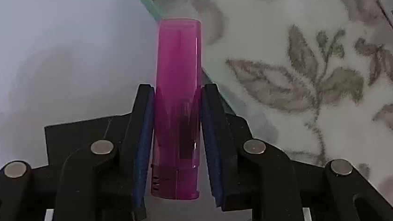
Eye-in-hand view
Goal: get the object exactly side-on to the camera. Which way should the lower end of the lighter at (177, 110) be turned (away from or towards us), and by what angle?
Turn it 1° towards us
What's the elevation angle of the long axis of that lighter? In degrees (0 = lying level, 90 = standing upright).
12°
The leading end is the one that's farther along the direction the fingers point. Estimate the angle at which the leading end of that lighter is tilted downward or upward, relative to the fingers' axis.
58° up
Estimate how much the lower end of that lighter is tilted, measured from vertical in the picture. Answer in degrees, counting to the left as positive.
1
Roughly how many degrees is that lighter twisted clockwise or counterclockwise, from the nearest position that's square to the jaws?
1° CW
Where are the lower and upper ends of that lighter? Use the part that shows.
(176, 200) and (178, 18)
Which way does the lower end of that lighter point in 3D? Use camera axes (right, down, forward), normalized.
x=0.00, y=1.00, z=0.02
